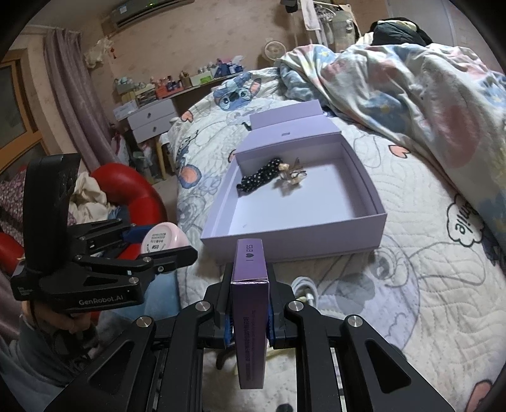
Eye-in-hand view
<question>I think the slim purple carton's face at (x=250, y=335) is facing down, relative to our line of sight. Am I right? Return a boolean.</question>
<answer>true</answer>
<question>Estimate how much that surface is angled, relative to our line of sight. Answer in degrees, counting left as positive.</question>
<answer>0</answer>
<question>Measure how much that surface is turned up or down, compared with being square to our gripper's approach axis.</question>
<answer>0°</answer>
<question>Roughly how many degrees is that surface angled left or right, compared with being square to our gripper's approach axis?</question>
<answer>0°</answer>
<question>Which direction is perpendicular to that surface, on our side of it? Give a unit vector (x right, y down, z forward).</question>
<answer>(0.01, 0.21, -0.98)</answer>
